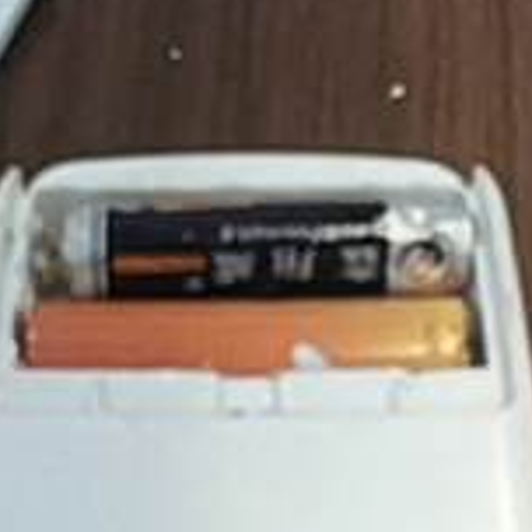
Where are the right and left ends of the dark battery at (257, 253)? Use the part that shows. (474, 251) and (40, 253)
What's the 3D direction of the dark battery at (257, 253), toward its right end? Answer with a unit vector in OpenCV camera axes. x=1.00, y=0.00, z=-0.01
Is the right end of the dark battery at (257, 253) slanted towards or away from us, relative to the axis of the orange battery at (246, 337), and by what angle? 2° towards.
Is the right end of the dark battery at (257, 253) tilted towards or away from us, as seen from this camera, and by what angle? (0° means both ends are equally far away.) 1° towards.
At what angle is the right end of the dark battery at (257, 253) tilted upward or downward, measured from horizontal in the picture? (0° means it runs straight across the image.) 0°.
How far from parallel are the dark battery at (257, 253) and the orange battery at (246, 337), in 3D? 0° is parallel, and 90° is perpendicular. 2°.
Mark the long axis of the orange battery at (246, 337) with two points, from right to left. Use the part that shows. (471, 331) and (22, 339)
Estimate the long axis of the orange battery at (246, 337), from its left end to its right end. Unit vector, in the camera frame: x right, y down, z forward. x=1.00, y=-0.02, z=0.03
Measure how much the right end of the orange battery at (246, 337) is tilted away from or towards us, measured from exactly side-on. 1° away.
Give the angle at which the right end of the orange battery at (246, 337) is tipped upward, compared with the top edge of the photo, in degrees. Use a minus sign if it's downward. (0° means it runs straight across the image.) 1
